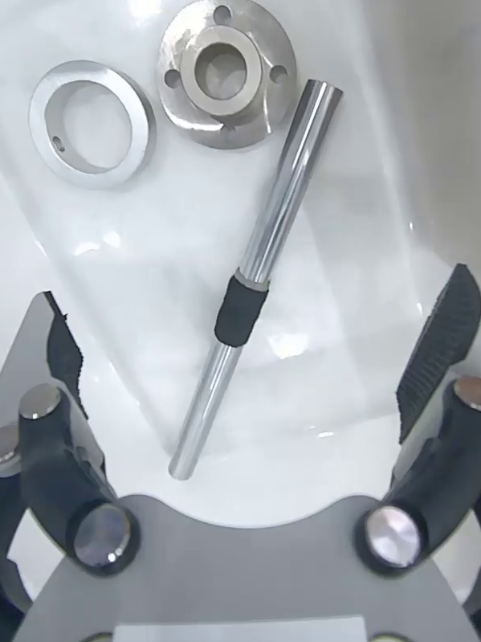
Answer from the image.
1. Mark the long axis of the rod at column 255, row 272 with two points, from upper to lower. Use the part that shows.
column 324, row 81 and column 180, row 480
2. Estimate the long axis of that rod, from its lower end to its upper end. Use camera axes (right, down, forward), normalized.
(0.29, -0.80, -0.53)
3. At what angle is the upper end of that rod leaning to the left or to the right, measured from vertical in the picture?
Right by 20°
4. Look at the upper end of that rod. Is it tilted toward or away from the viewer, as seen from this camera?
Toward
